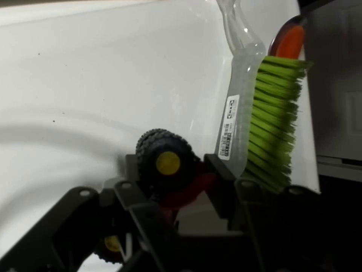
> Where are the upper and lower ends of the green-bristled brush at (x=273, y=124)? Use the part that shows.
(x=279, y=55) and (x=267, y=191)
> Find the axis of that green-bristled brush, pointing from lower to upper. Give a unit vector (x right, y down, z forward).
x=0.08, y=-1.00, z=0.03
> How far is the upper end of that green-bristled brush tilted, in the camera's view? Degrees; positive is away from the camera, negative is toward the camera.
5
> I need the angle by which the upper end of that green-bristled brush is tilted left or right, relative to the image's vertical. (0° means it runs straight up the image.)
5° right
